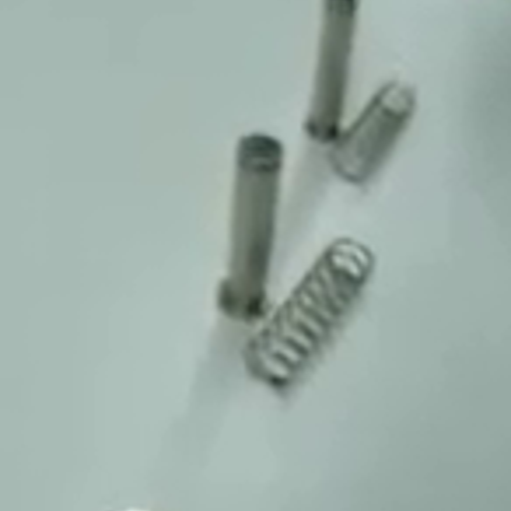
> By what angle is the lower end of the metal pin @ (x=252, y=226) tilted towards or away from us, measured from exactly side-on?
away by 45 degrees
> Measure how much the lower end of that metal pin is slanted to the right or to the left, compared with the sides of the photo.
left by 6 degrees
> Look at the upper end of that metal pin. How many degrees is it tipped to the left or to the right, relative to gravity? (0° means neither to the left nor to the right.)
0 degrees
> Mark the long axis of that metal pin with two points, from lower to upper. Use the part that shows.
(x=241, y=317) and (x=262, y=135)
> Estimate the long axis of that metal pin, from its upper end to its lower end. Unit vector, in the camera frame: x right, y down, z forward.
x=-0.09, y=0.69, z=0.72
